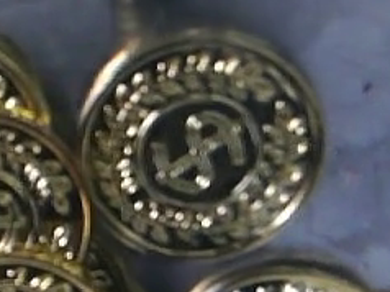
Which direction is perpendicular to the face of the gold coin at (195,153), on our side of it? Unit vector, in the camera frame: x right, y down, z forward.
(0.13, 0.33, -0.94)
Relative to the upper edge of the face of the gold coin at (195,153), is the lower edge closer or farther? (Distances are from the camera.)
farther
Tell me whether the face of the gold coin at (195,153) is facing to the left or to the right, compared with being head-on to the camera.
right
